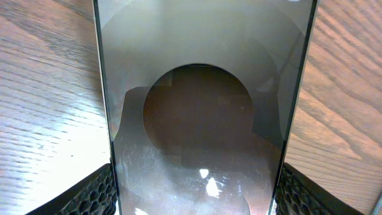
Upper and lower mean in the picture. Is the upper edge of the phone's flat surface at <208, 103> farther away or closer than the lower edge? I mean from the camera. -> Closer.
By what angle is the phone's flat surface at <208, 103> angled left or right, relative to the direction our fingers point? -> 0°.
